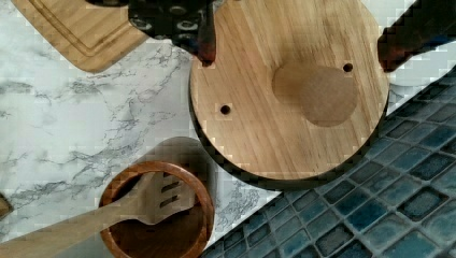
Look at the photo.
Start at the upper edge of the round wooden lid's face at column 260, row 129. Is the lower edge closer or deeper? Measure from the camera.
Deeper.
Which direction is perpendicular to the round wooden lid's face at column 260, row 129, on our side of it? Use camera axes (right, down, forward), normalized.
(0.07, 0.21, -0.97)
